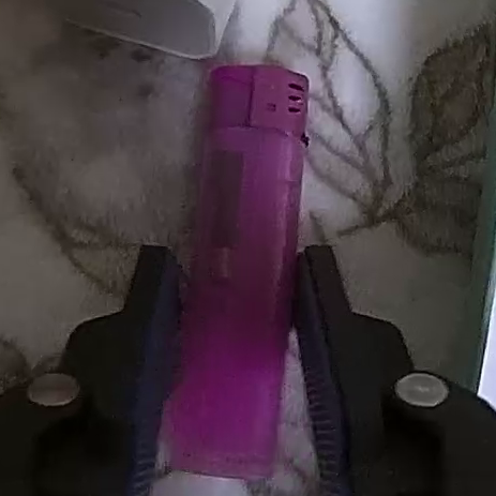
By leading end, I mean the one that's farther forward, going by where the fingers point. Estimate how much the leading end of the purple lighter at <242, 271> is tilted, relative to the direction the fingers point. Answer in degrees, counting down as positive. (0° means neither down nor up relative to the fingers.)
-56
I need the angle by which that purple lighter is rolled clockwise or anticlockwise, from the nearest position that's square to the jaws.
Clockwise by 10°
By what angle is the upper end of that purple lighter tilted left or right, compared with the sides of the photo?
Right by 8°
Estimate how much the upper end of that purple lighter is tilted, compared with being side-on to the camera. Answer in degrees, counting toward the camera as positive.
-4
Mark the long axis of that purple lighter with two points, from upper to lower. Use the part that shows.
<270, 65> and <211, 474>
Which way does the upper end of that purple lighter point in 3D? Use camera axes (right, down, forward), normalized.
x=0.14, y=-0.99, z=0.09
